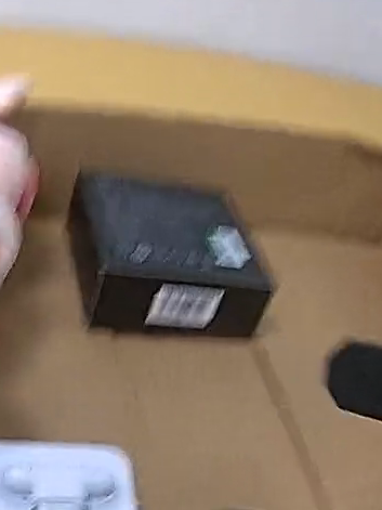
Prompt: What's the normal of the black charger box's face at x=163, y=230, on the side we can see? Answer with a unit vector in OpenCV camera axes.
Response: x=0.31, y=-0.79, z=-0.53

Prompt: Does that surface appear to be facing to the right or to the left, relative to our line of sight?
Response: To the right.

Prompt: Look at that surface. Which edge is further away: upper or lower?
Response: The upper edge.

